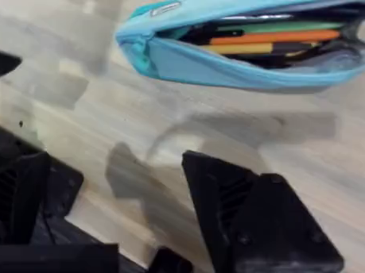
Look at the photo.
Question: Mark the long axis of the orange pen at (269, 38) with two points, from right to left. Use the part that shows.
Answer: (340, 33) and (210, 41)

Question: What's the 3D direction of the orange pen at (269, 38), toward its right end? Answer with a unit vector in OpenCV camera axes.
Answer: x=1.00, y=0.02, z=-0.03

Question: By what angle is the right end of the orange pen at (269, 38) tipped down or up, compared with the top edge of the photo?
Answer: 3 deg up

